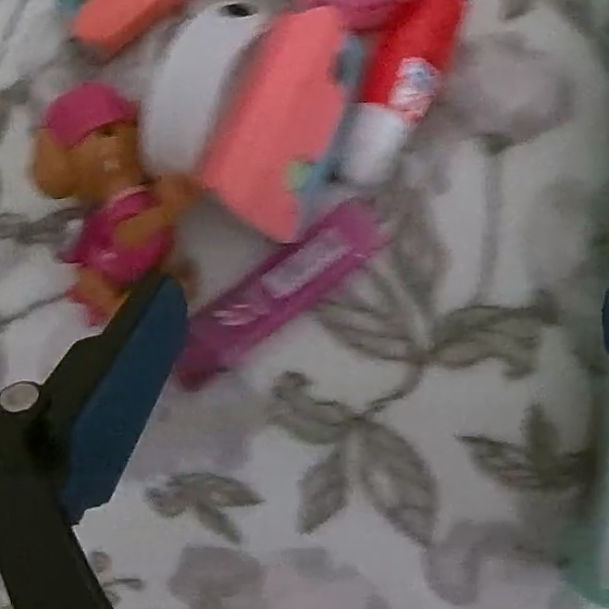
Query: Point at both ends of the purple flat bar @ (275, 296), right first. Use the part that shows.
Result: (376, 214) and (173, 376)
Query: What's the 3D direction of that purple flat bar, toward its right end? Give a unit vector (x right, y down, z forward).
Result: x=0.77, y=-0.64, z=0.01
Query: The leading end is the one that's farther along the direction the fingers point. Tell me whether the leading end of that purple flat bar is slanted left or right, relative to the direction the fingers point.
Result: right
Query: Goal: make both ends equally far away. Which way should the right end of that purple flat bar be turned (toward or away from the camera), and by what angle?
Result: turn it 1 degree away from the camera
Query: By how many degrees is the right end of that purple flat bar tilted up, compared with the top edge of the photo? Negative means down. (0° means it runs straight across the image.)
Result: 39
